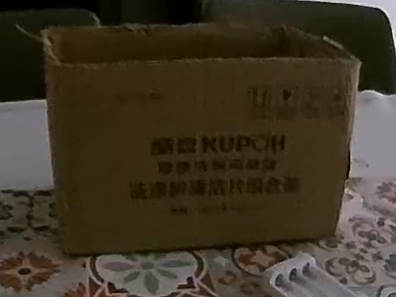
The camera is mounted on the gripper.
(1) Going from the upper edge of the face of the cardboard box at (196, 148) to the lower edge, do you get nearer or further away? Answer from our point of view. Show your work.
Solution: Normal (right, down, forward): (0.24, 0.38, -0.89)
Result: Further away.
